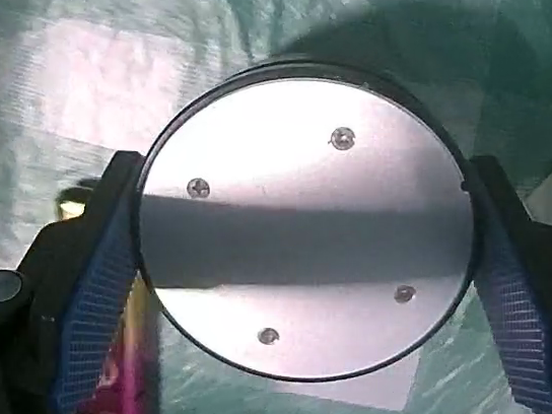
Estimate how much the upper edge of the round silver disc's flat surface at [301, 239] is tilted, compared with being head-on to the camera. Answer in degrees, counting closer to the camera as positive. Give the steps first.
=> Normal (right, down, forward): x=-0.07, y=0.33, z=-0.94
Result: 23
